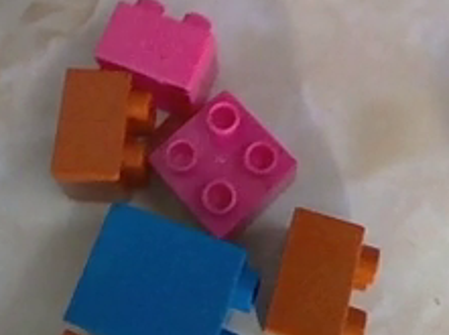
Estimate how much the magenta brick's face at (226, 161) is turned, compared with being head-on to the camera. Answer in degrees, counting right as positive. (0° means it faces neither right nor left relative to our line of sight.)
-4
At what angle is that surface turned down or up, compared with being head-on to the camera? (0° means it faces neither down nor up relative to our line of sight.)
up by 15°
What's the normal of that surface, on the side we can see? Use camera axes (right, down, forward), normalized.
[-0.07, -0.25, -0.97]
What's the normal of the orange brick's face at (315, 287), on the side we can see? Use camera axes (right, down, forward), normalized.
[-0.06, -0.26, -0.96]
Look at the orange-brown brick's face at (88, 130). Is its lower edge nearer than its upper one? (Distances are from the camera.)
yes
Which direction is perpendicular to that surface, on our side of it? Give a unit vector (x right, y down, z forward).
[-0.03, -0.24, -0.97]
